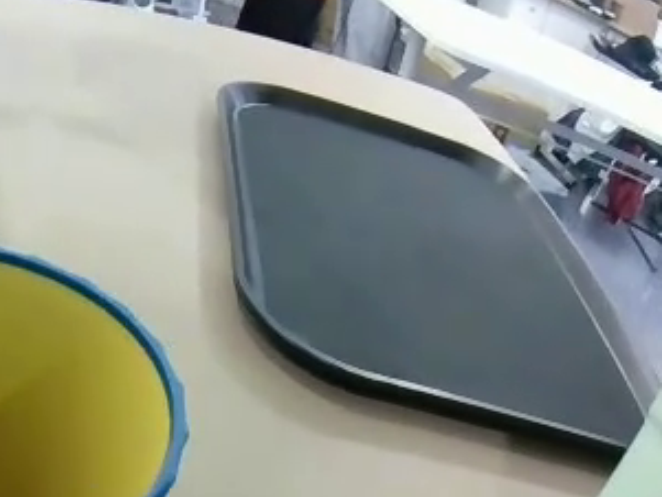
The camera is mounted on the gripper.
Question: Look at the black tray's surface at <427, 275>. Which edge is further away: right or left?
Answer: The right edge

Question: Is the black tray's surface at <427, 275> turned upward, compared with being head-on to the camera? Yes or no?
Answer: Yes

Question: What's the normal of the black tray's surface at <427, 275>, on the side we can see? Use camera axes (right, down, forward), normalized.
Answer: x=0.34, y=-0.83, z=-0.44

